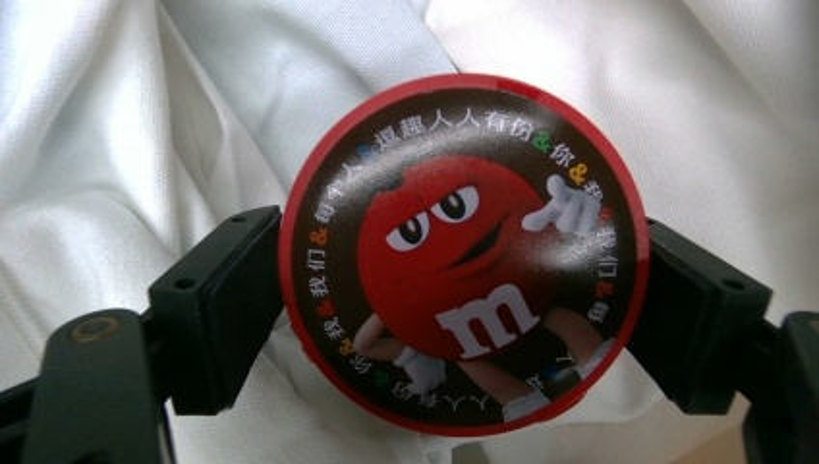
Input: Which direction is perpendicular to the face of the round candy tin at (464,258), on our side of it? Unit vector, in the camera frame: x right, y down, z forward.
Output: x=-0.03, y=0.12, z=-0.99
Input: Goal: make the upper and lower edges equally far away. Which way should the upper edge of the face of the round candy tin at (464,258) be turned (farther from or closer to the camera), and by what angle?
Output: Turn it farther from the camera by 10 degrees.
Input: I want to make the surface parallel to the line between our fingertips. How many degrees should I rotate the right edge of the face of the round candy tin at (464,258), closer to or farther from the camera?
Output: Turn it farther from the camera by 2 degrees.
